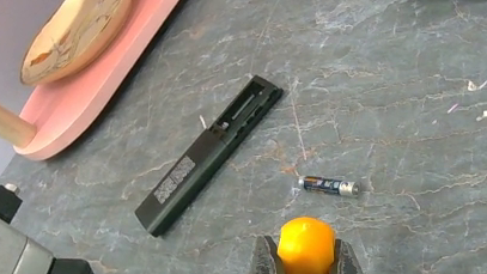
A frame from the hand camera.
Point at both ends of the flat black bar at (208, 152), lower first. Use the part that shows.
(142, 227) and (272, 80)
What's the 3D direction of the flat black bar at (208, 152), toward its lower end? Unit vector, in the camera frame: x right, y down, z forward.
(-0.66, 0.75, -0.09)
